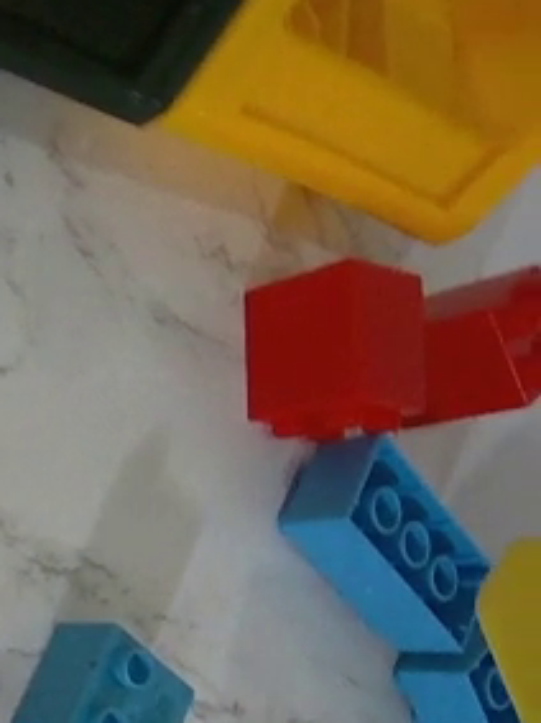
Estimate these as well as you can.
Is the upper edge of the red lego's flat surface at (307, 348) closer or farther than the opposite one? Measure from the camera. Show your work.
Normal (right, down, forward): [-0.57, -0.15, -0.81]
Result: farther

